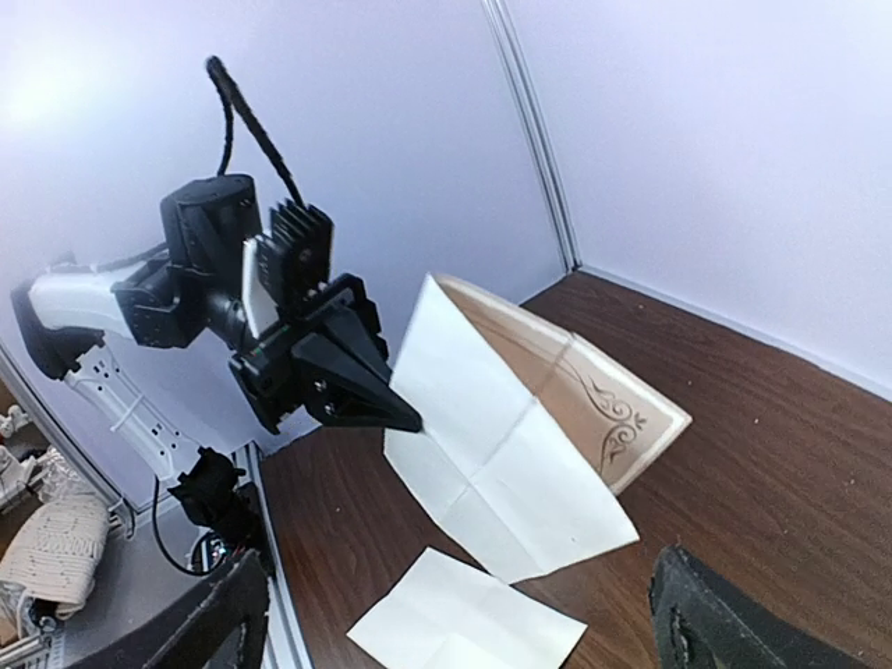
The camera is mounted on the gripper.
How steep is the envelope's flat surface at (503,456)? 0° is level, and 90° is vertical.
79 degrees
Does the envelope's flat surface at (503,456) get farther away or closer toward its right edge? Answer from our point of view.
closer
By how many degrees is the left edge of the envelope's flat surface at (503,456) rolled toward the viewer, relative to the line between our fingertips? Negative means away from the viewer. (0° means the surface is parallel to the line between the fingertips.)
-47
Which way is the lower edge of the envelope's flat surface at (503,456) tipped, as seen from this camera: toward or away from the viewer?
away
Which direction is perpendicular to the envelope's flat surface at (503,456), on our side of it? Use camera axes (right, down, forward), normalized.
[-0.74, 0.41, -0.54]
